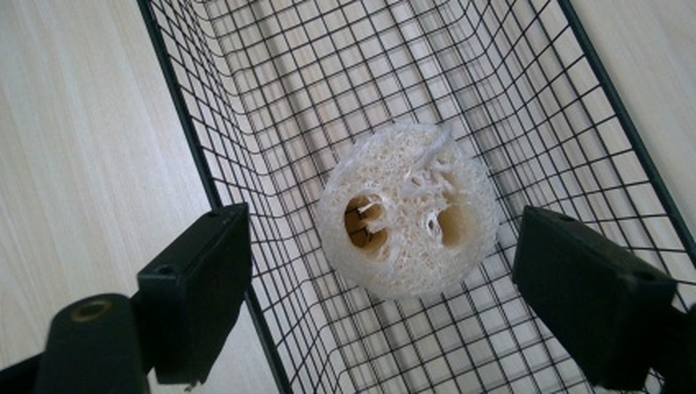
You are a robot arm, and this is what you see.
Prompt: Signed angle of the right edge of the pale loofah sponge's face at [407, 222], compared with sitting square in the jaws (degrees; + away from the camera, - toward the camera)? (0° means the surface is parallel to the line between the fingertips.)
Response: -2

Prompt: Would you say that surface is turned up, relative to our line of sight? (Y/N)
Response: N

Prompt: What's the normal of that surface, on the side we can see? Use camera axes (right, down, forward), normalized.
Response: [-0.02, 0.15, -0.99]

